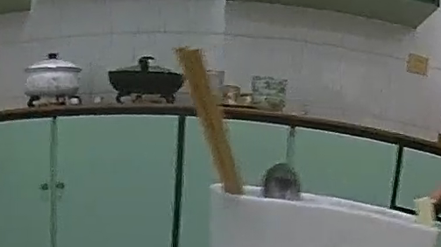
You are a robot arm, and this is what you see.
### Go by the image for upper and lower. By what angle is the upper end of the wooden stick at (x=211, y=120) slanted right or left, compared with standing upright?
20° left

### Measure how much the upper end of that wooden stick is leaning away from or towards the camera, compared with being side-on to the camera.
21° towards

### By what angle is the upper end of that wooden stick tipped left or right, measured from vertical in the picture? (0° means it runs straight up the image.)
18° left

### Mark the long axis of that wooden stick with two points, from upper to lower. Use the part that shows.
(x=185, y=45) and (x=235, y=196)

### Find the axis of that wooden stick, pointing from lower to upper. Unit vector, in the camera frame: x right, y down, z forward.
[-0.25, -0.90, -0.36]

